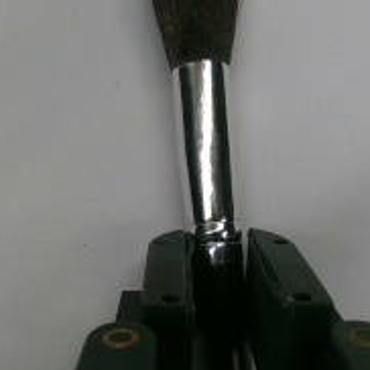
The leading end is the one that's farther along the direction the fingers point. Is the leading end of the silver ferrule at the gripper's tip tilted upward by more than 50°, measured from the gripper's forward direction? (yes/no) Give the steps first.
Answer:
Ends: upper (195,61); lower (215,263)
Axis, lower to upper (right, down, forward): (-0.10, -0.99, 0.09)
Fingers: (-0.03, -0.17, 0.98)
Result: yes
